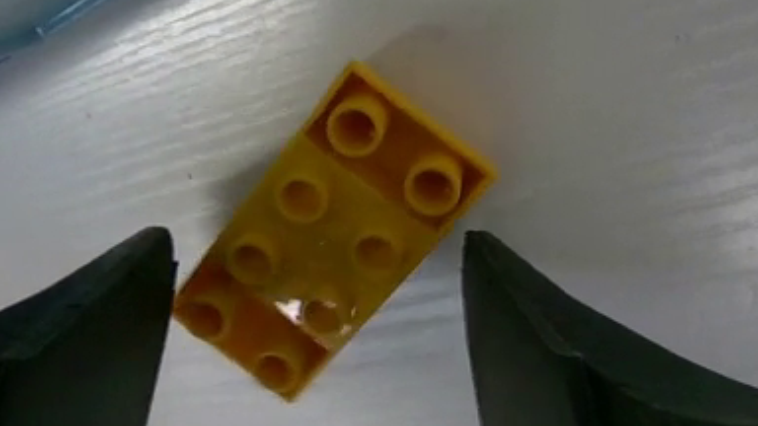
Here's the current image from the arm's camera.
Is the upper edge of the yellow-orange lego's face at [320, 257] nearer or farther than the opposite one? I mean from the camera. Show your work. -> Normal (right, down, forward): [-0.13, 0.28, -0.95]
Result: nearer
